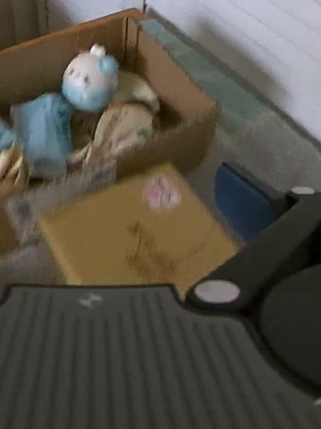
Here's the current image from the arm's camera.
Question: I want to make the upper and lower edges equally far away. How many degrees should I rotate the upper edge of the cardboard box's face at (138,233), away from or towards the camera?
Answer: turn it towards the camera by 29 deg

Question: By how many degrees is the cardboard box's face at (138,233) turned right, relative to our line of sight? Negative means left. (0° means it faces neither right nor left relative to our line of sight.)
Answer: 4

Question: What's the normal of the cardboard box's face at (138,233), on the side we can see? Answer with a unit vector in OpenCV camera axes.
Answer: x=0.10, y=-0.52, z=-0.85

